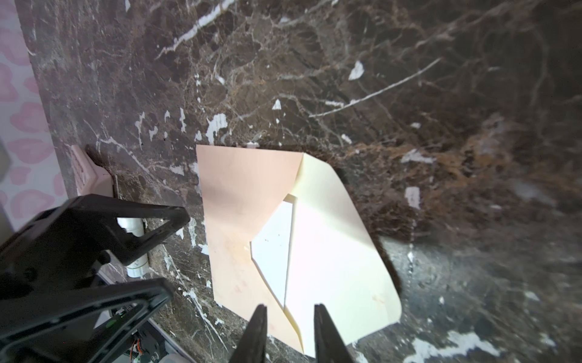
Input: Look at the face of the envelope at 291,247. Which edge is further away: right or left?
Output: Left.
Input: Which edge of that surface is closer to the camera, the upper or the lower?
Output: Upper.
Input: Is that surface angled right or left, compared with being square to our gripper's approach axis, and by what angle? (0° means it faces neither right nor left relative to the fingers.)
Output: Left by 32°.
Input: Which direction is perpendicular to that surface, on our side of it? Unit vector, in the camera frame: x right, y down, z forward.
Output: x=-0.50, y=0.23, z=-0.84
